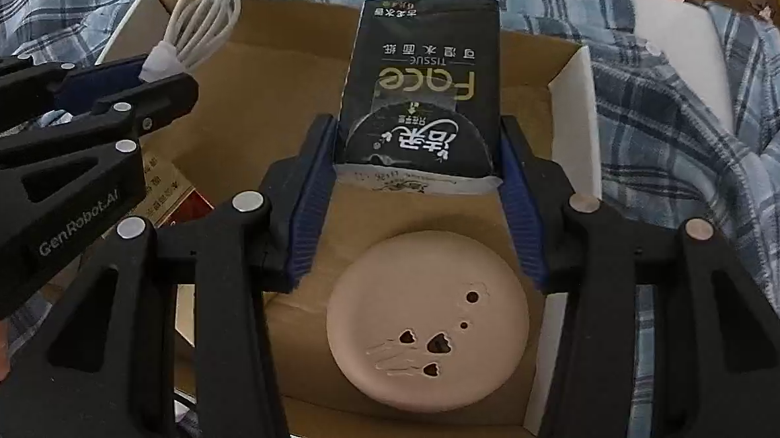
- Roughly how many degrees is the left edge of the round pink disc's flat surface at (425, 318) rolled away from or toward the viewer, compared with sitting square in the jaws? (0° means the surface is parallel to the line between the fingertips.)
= 1° toward
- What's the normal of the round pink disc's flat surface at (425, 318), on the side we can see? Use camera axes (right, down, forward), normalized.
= x=-0.02, y=-0.17, z=-0.99
